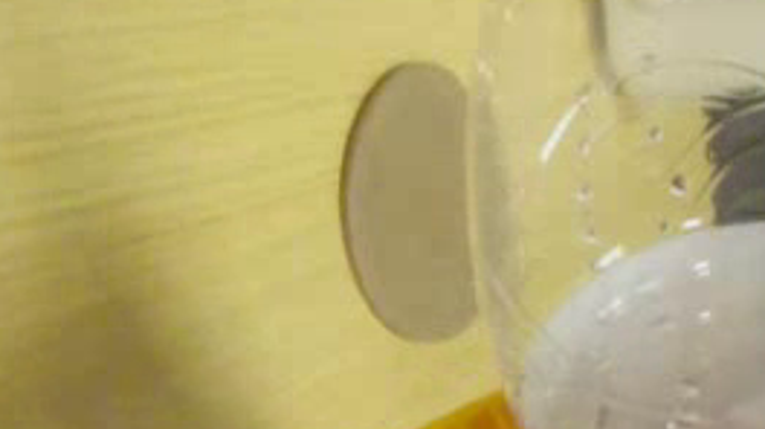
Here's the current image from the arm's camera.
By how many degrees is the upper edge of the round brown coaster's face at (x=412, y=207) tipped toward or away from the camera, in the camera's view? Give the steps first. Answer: Normal (right, down, forward): [0.80, 0.00, -0.59]
Result: 1 degree away
